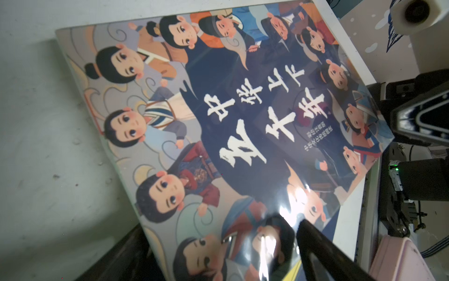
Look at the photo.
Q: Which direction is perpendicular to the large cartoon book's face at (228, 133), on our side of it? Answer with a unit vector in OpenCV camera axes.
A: [0.38, -0.27, -0.88]
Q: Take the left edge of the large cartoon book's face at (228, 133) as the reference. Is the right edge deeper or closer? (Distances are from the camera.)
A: Deeper
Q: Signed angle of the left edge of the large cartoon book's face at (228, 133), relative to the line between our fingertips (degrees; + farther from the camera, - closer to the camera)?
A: -21
